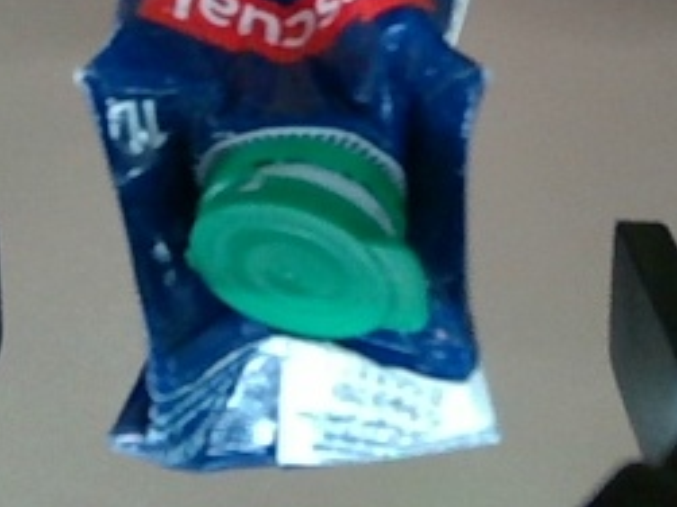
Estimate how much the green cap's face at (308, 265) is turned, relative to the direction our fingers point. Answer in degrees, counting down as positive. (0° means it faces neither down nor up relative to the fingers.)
25
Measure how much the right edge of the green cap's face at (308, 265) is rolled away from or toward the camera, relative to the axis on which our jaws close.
Toward by 13°.
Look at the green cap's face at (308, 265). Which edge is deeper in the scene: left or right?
Left.
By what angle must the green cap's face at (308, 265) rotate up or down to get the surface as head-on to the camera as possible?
Turn it up by 53°.
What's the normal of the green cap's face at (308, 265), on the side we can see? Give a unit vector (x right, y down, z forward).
(-0.24, 0.77, -0.59)
